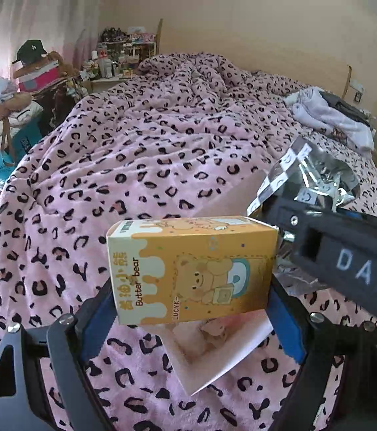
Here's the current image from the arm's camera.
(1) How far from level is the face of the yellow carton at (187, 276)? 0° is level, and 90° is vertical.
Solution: 39°
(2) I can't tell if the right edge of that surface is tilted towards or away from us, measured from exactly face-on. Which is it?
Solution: Away
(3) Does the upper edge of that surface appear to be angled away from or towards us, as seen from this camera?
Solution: Towards
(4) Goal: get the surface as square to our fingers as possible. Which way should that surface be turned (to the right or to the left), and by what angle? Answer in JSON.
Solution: {"turn": "left", "degrees": 10}
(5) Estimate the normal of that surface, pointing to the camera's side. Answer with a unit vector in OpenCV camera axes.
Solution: (0.16, 0.13, -0.98)
